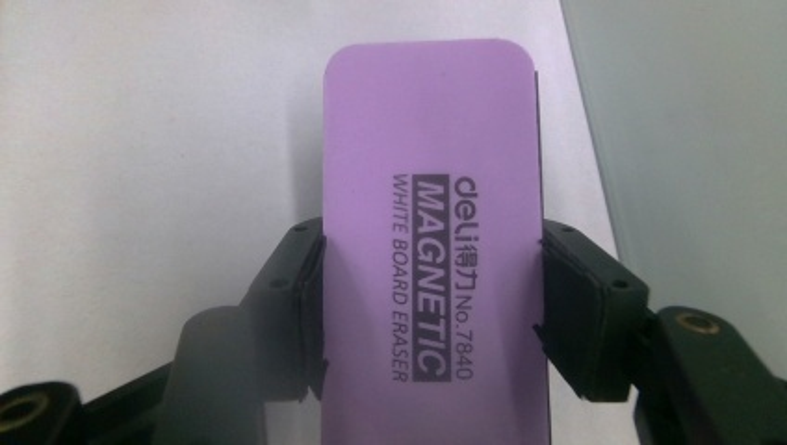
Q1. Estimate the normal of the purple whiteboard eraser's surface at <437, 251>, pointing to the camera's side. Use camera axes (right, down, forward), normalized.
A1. [-0.06, -0.05, -1.00]

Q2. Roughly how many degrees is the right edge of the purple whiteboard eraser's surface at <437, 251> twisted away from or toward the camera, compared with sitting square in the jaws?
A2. 4° toward.

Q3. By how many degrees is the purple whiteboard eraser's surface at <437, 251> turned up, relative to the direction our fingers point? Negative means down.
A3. 20

